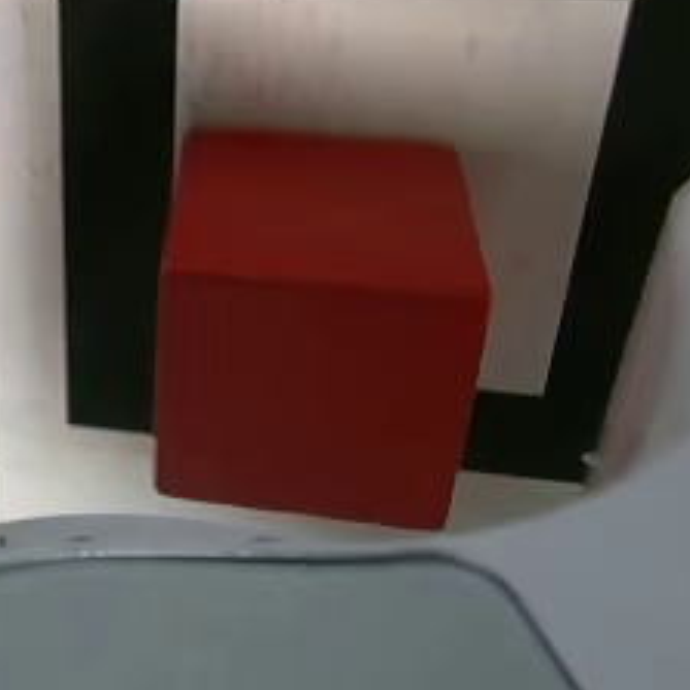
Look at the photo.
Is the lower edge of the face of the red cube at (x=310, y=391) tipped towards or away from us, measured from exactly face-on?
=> Away
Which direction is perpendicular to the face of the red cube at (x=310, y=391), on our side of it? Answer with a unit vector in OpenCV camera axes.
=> x=0.01, y=0.61, z=-0.79
